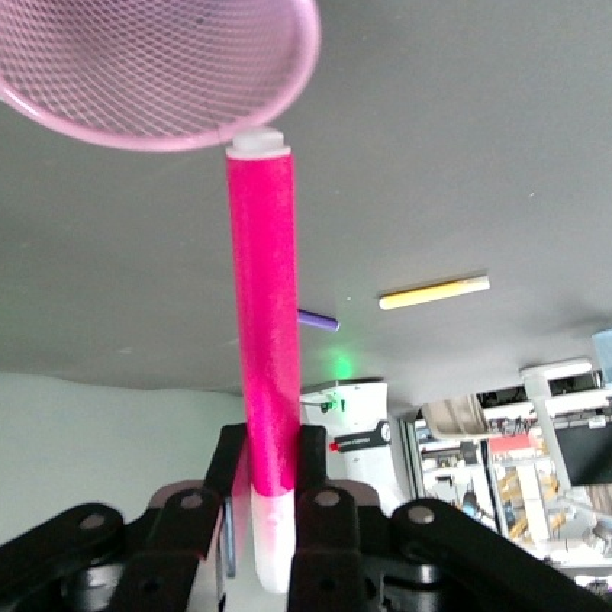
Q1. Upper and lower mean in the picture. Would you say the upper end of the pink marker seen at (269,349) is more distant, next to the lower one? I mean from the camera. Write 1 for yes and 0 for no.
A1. 0

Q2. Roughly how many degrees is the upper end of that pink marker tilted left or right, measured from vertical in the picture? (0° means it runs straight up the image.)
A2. left by 2 deg

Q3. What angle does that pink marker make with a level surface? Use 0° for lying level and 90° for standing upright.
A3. 48 deg

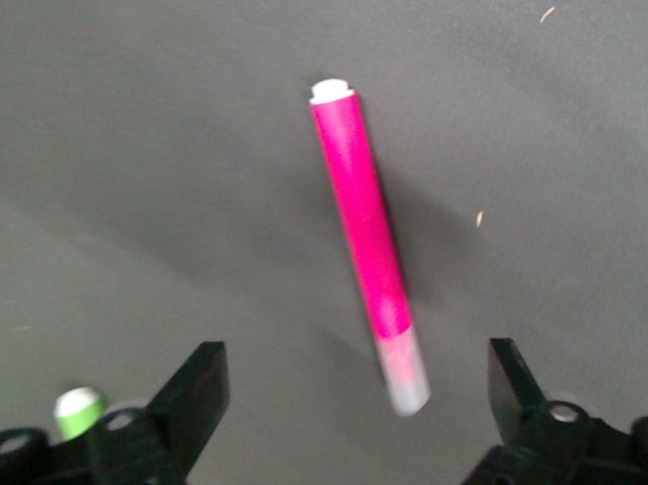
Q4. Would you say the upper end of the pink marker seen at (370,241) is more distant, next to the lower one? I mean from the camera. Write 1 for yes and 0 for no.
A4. 0

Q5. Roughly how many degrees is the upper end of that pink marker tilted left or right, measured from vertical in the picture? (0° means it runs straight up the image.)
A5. left by 14 deg

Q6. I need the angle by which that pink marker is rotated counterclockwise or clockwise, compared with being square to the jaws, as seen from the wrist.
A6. counterclockwise by 12 deg

